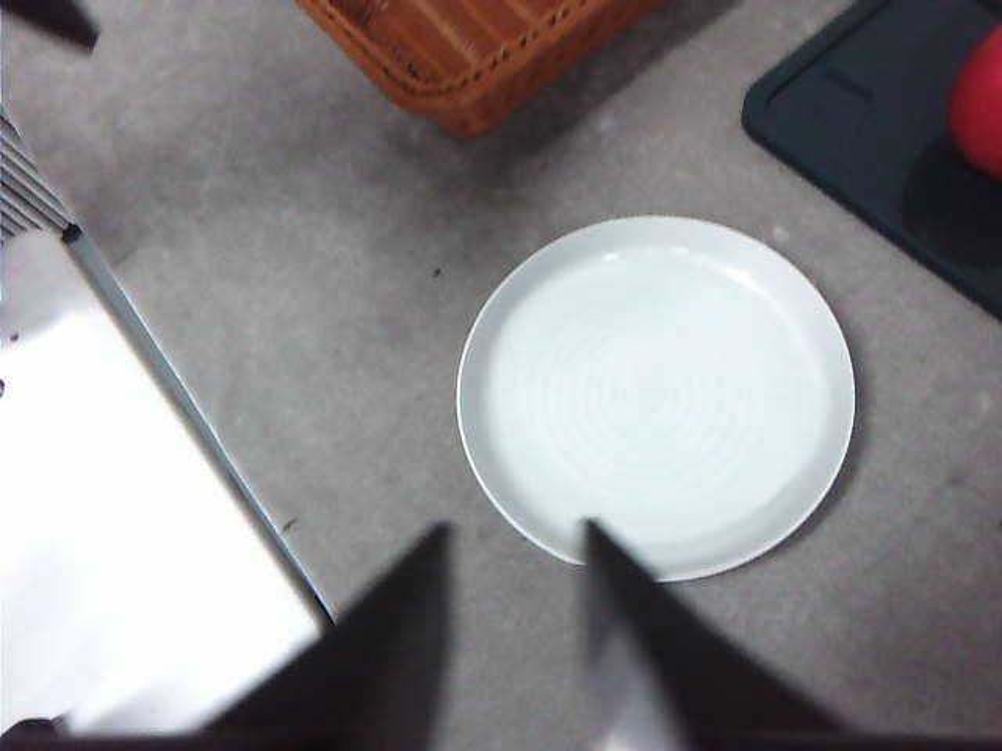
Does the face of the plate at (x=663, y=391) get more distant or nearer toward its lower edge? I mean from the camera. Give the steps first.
Normal (right, down, forward): (-0.20, -0.37, -0.90)
Result: Nearer
